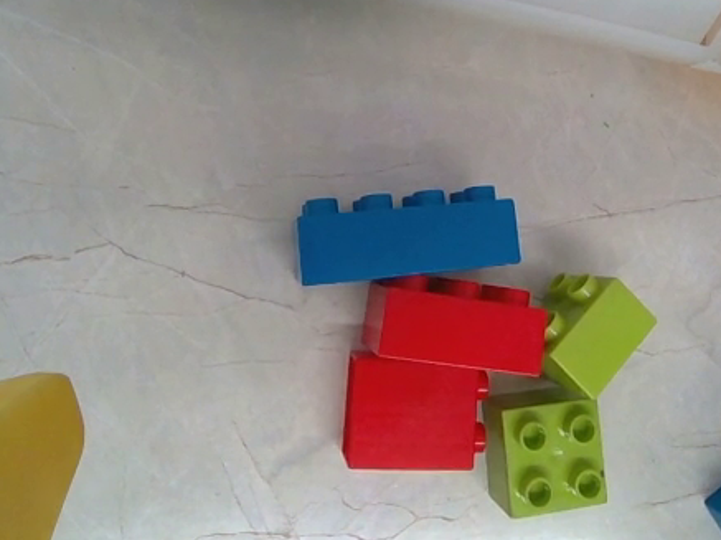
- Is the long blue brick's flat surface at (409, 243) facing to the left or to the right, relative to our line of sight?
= right
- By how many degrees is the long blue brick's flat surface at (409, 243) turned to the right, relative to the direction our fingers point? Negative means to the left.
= 14
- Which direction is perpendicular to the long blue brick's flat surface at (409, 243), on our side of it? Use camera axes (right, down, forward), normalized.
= x=0.14, y=0.01, z=-0.99
